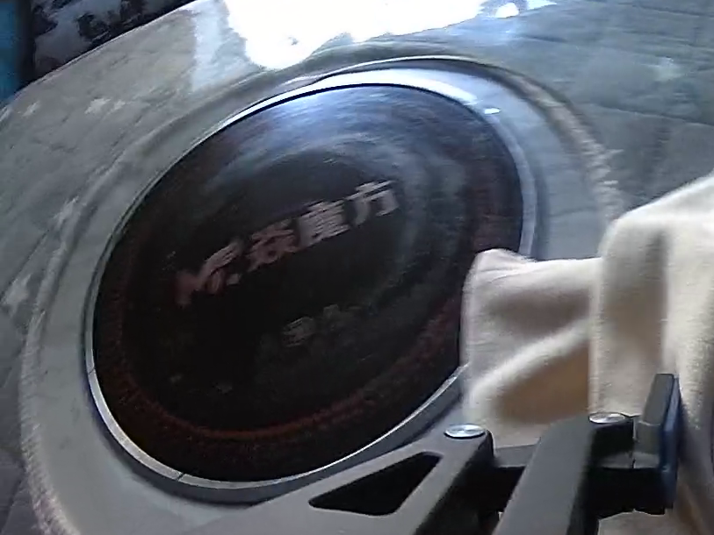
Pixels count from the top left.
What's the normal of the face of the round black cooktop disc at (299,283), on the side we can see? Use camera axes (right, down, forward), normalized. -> x=-0.33, y=-0.64, z=-0.70
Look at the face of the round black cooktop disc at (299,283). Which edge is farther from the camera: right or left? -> left
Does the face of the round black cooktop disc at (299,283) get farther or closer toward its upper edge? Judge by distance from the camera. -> farther
